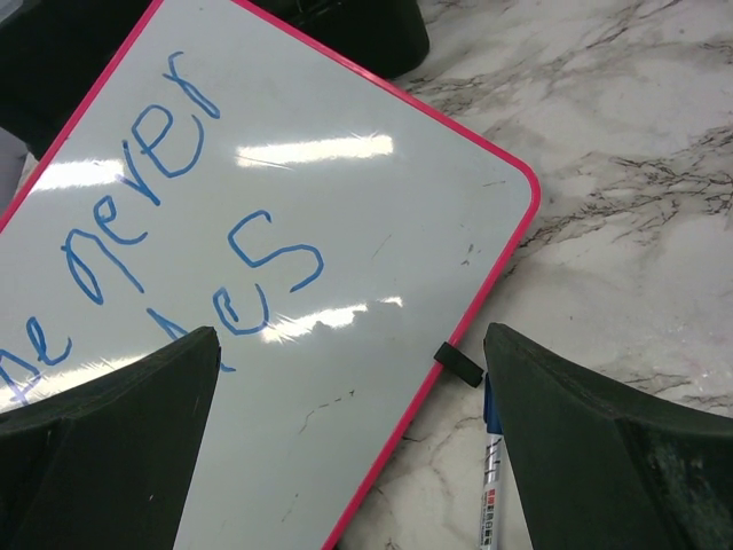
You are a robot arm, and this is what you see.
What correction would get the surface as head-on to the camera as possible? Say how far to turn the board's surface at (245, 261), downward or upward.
Turn it 8 degrees down
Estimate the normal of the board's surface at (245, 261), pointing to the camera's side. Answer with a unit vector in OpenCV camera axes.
[-0.02, -0.10, -0.99]
